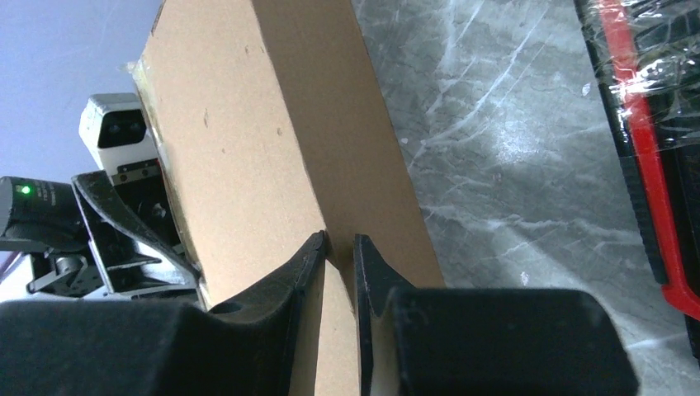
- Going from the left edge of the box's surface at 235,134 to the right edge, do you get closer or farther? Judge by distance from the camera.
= Closer.
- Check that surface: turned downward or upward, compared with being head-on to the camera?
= Downward.
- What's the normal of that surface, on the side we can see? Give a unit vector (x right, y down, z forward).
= (-0.73, 0.22, -0.64)
